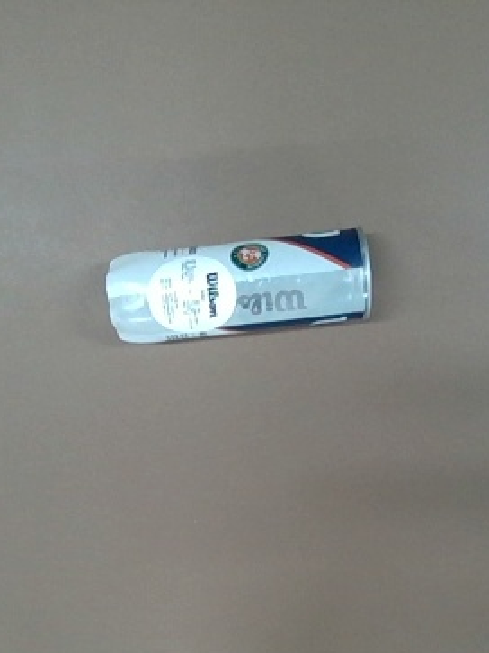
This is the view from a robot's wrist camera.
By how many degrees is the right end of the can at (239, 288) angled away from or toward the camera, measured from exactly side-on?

away by 4°

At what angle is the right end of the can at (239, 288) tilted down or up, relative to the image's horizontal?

up by 7°

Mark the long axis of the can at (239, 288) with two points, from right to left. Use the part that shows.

(372, 272) and (107, 304)

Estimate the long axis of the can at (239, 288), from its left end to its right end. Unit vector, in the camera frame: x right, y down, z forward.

(0.99, -0.12, 0.06)

